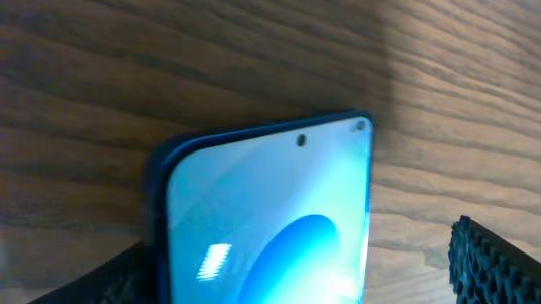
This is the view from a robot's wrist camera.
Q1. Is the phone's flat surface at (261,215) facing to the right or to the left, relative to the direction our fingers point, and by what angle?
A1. to the right by 39 degrees

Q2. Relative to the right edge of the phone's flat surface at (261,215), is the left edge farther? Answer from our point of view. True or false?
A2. false

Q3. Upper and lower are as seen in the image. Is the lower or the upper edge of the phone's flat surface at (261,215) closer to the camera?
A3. the upper edge

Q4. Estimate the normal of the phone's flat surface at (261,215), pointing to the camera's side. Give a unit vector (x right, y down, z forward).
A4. x=0.47, y=0.22, z=-0.85

